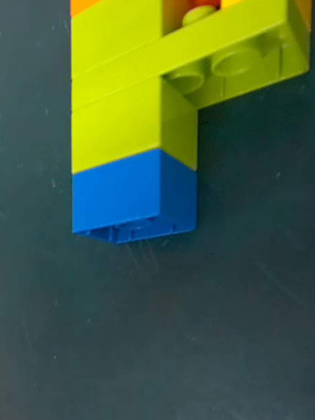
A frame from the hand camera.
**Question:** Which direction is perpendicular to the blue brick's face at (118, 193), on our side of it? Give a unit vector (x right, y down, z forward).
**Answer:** x=-0.39, y=-0.22, z=-0.89

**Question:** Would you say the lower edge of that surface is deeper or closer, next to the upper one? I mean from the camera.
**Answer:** Closer

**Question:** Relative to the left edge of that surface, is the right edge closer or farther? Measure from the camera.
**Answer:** Closer

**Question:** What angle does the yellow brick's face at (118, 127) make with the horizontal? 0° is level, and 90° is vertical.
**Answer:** 2 degrees

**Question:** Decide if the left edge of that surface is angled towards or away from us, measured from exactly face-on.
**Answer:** Away from us

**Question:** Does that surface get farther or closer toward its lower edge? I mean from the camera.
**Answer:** Closer

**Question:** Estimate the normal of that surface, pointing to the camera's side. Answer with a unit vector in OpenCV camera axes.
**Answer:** x=-0.38, y=-0.23, z=-0.90

